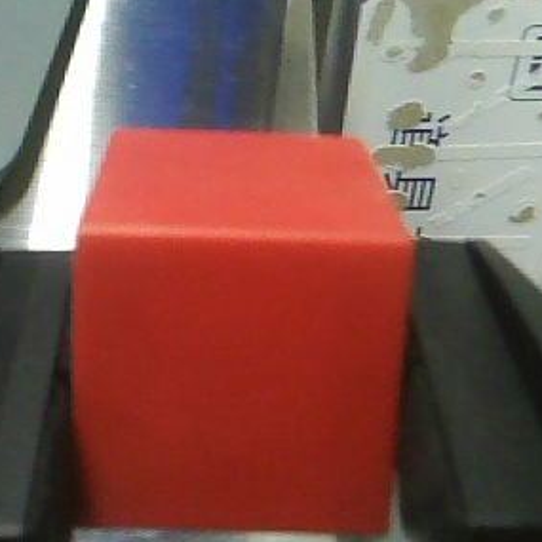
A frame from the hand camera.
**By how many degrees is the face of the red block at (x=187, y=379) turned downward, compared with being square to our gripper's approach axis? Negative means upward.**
-4

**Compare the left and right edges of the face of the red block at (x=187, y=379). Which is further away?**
right

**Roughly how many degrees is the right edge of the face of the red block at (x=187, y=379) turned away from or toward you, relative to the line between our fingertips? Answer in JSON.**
{"direction": "away", "degrees": 11}

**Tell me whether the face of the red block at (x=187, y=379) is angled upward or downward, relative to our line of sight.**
down

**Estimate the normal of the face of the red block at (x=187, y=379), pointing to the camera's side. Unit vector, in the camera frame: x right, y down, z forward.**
(0.24, 0.50, -0.83)

